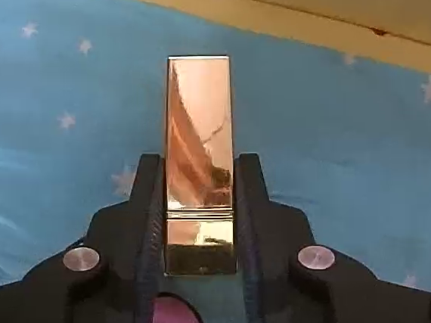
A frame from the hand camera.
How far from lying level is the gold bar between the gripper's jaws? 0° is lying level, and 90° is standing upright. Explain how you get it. Ends: lower (199, 275); upper (196, 56)
Axis, upper to lower (right, down, forward): [0.03, 0.97, -0.24]
Up: [0.10, -0.31, -0.95]
Result: 4°
